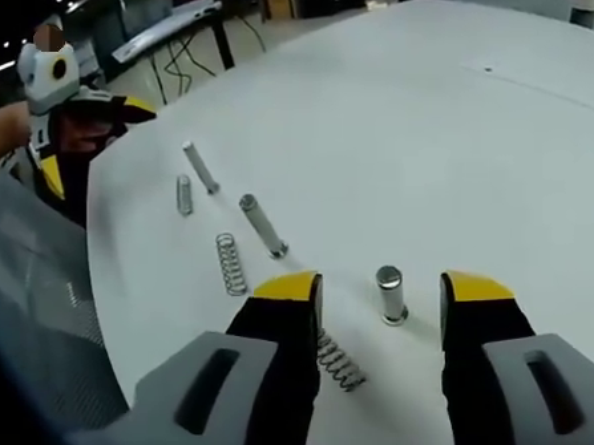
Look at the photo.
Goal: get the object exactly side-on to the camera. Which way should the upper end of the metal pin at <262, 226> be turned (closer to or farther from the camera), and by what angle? turn it 47° farther from the camera
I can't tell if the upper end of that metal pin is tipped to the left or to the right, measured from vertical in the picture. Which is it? left
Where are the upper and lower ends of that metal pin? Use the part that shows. <244, 195> and <283, 256>
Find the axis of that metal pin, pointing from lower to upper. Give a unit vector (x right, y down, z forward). [-0.29, -0.59, -0.75]
